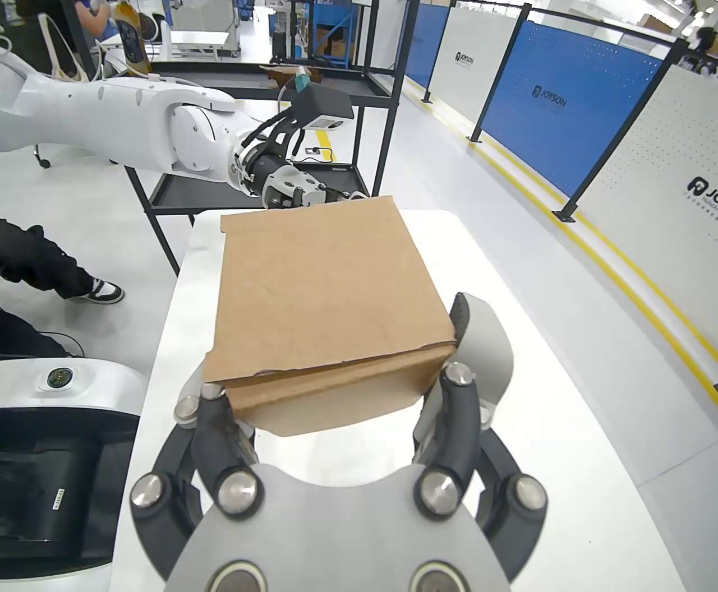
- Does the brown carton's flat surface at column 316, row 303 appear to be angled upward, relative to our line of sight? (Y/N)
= Y
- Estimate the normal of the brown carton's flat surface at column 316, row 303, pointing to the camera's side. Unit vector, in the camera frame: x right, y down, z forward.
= x=0.03, y=-0.57, z=-0.82
